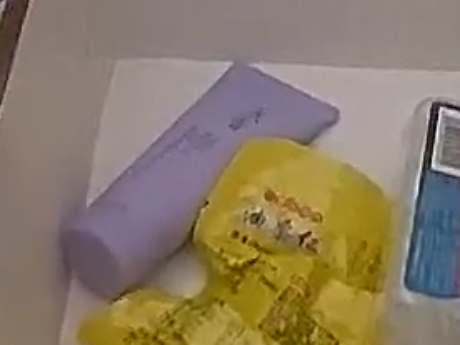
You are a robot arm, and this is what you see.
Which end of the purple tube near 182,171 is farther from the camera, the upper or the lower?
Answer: The upper end
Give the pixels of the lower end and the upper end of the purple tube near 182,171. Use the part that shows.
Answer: 77,282 and 288,60
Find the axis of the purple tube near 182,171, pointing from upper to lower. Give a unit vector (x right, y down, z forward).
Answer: x=-0.50, y=0.55, z=-0.67
